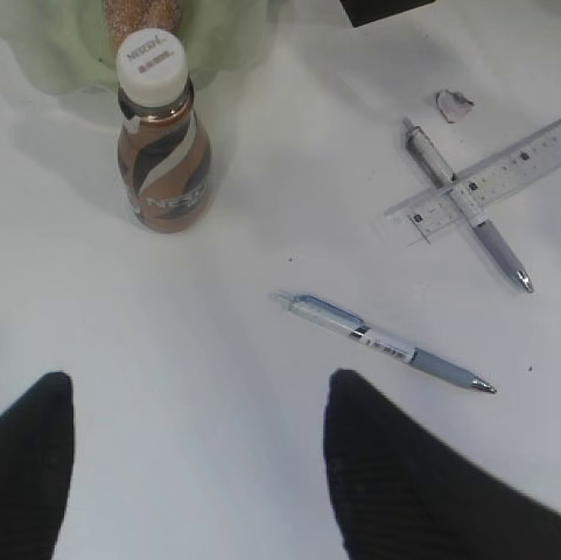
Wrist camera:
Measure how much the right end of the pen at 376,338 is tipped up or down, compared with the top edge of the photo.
25° down.
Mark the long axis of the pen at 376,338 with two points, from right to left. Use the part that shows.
495,393 and 273,291
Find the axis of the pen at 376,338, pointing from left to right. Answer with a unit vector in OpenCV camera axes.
x=0.91, y=0.42, z=0.00
